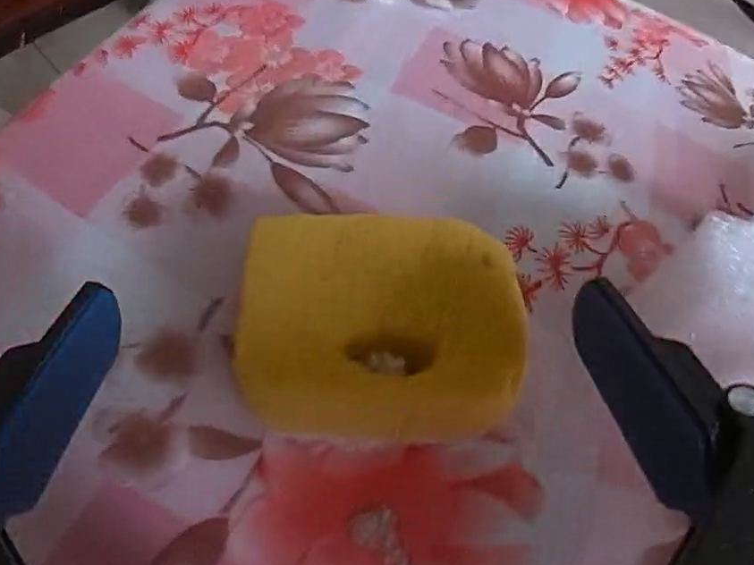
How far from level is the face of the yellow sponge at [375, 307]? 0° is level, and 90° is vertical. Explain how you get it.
Normal (right, down, forward): [0.16, -0.51, -0.84]
Up: [0.16, -0.48, -0.86]
Result: 2 degrees
